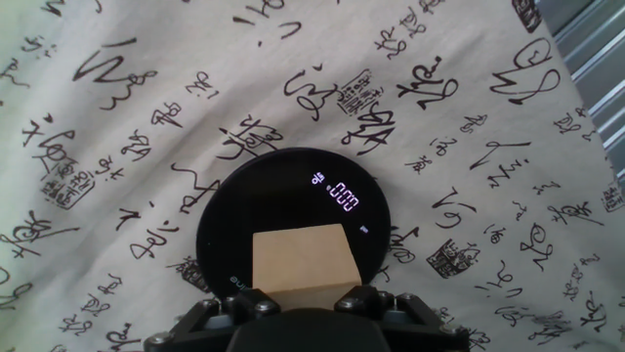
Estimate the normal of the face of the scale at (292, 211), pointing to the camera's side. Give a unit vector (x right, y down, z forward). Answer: [0.20, 0.36, -0.91]
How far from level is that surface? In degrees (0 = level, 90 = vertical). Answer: 1 degree
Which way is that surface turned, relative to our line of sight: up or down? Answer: down
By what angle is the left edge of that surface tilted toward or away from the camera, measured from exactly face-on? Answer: 10 degrees toward
